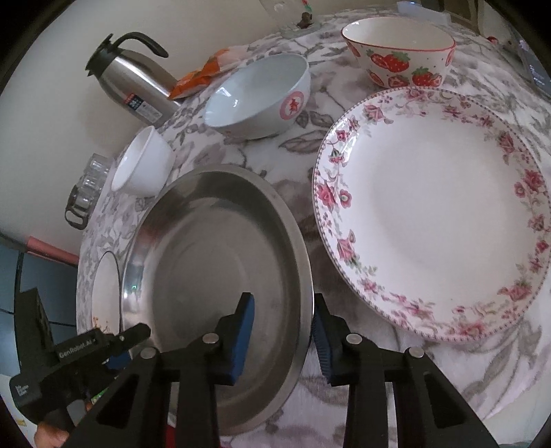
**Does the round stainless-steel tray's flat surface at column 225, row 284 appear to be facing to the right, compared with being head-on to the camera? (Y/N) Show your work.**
Normal (right, down, forward): [-0.46, -0.32, -0.83]
Result: N

